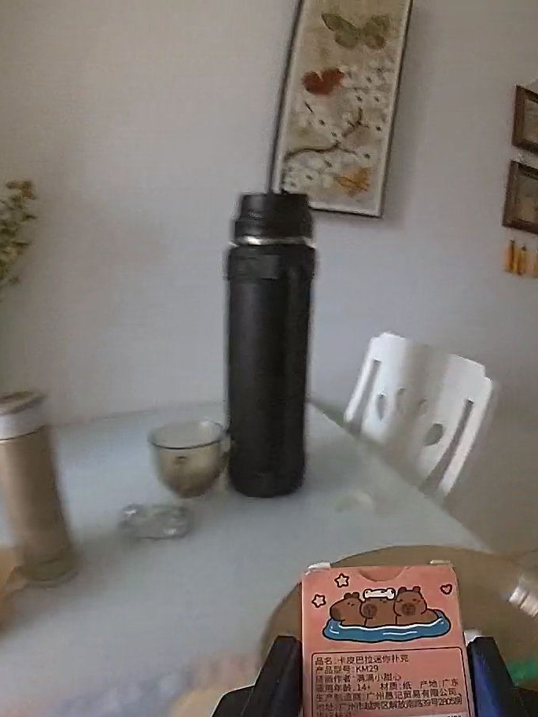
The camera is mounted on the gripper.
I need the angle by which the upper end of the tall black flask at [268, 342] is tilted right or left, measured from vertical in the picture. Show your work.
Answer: Ends: upper [280, 189]; lower [264, 498]
Result: Right by 3°.
